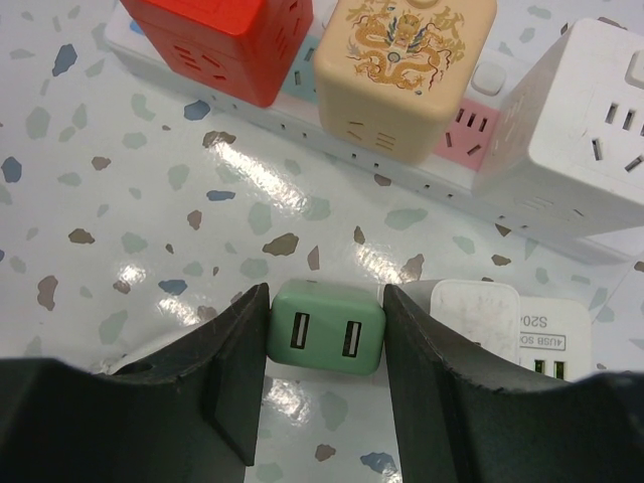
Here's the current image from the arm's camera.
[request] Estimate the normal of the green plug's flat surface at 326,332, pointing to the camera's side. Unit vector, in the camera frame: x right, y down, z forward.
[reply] [-0.06, 0.01, -1.00]
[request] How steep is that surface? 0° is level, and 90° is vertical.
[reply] 8 degrees
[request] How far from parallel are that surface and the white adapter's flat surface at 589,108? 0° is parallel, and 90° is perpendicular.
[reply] 6 degrees
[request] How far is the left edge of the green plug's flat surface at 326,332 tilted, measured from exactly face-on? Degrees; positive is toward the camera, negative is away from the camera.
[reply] -3
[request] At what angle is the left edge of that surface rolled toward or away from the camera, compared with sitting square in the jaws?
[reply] 2 degrees away from the camera
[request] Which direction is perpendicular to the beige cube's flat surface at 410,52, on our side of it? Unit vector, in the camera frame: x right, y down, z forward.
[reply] [-0.06, -0.09, -0.99]
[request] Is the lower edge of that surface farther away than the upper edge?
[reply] No
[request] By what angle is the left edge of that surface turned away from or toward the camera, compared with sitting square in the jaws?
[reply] 2 degrees away from the camera
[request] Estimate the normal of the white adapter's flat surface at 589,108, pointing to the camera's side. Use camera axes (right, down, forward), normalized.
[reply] [-0.05, -0.10, -0.99]
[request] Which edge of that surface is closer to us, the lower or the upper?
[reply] The lower edge
